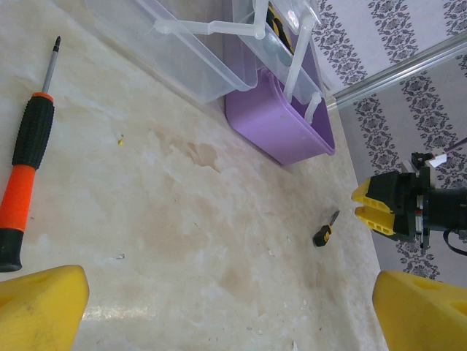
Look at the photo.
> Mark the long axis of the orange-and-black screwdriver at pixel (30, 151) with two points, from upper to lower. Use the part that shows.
(57, 36) and (2, 271)
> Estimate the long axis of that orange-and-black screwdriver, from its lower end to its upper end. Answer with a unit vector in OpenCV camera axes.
[-0.13, -0.88, 0.46]
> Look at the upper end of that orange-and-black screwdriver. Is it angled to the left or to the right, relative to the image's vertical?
Right
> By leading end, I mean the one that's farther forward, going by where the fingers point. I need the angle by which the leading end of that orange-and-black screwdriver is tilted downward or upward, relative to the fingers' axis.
Up by 37°
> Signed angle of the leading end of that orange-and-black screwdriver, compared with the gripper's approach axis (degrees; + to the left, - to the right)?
9
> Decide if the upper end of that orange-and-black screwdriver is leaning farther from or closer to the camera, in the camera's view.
Farther
